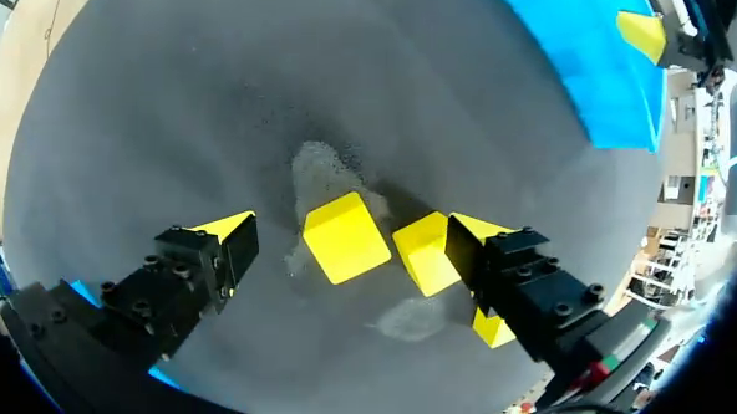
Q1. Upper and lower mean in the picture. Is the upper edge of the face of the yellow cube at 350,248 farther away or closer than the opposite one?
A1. Closer

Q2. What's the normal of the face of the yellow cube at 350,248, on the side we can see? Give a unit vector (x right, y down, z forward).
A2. (0.25, 0.22, -0.94)

